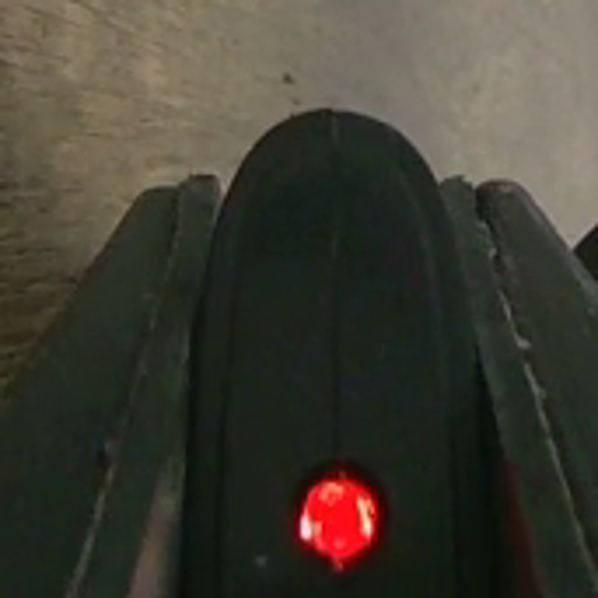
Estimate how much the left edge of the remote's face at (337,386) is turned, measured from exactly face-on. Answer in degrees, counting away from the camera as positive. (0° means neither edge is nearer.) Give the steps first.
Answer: Normal (right, down, forward): x=0.01, y=-0.64, z=-0.77
Result: -2
